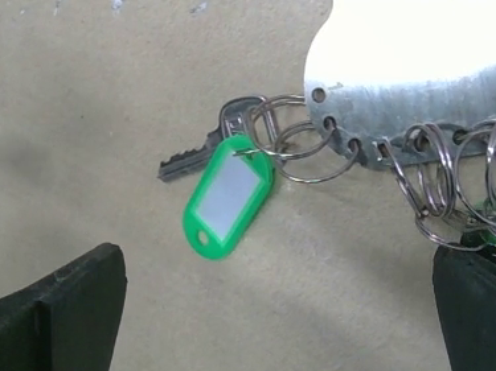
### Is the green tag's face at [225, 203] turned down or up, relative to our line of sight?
down

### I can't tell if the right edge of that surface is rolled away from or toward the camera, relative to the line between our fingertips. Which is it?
toward the camera

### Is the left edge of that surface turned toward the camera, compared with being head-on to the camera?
no

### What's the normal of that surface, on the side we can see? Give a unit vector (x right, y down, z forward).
x=-0.57, y=0.17, z=-0.80

